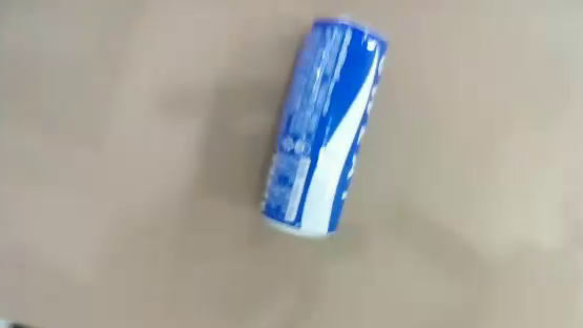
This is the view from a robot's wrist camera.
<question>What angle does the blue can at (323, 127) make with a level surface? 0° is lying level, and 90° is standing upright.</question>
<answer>1°</answer>
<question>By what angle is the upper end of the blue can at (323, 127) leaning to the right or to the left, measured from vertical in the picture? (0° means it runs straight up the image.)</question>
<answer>Right by 13°</answer>
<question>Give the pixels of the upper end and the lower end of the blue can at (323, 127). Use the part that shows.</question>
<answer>(348, 21) and (299, 234)</answer>
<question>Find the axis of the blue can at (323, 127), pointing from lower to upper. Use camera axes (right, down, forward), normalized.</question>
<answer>x=0.21, y=-0.98, z=-0.04</answer>
